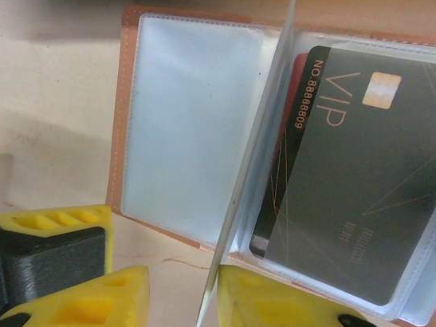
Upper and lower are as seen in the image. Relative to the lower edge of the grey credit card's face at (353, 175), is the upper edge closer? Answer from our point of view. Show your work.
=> Normal (right, down, forward): x=-0.32, y=0.18, z=-0.93
Result: yes
